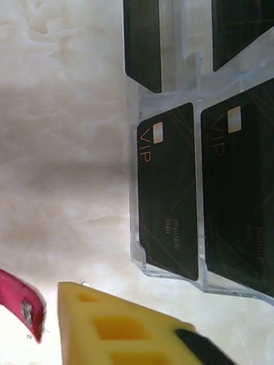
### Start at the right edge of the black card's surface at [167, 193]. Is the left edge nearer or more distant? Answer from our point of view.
More distant

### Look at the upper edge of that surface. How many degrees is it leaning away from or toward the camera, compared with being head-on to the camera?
1° away

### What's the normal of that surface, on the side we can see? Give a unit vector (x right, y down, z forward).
x=-0.82, y=-0.03, z=-0.58

